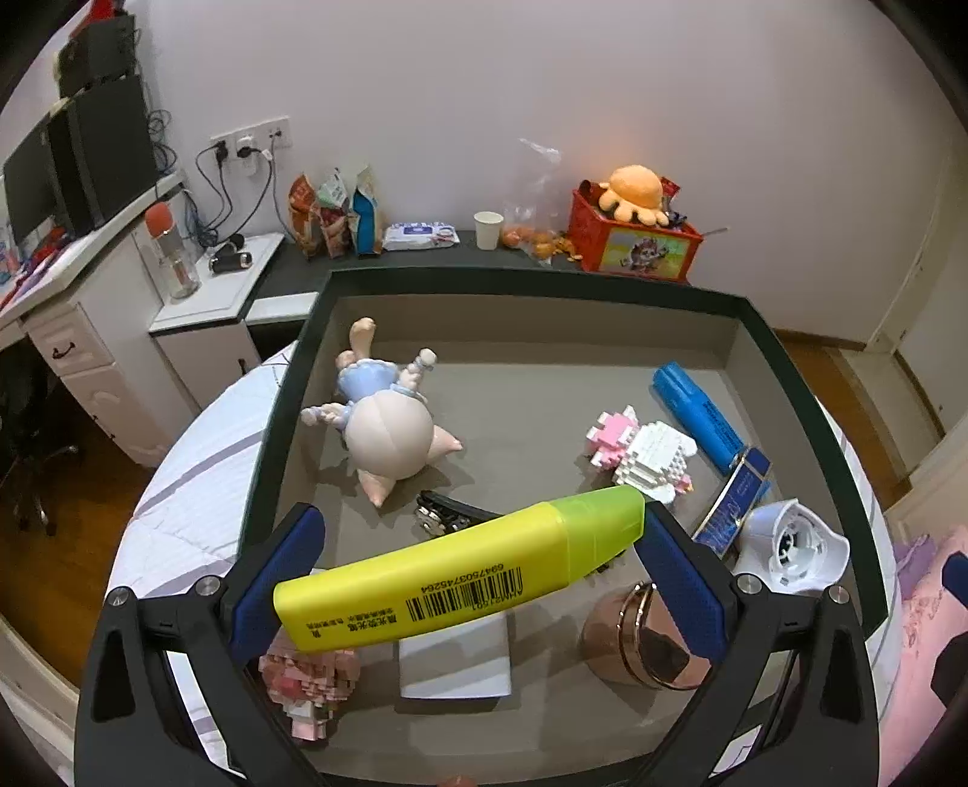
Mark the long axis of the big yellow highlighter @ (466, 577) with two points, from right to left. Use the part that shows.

(645, 499) and (279, 625)

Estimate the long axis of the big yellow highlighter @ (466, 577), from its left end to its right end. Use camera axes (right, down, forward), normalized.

x=0.93, y=-0.26, z=0.27

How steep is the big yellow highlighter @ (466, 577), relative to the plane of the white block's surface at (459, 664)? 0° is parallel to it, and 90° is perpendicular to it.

1°.

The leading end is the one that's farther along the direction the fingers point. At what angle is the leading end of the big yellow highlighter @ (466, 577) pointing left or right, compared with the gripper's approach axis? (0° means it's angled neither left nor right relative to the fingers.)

72° right.

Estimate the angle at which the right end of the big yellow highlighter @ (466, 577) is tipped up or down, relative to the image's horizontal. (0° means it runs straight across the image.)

19° up.

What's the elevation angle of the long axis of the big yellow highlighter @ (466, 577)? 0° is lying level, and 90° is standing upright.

1°.

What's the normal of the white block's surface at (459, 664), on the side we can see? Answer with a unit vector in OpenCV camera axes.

x=0.07, y=-0.62, z=-0.78

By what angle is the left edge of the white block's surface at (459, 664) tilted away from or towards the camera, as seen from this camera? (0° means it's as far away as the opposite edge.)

1° towards.

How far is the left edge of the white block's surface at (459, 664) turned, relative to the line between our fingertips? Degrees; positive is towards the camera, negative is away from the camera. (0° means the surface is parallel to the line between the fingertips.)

2

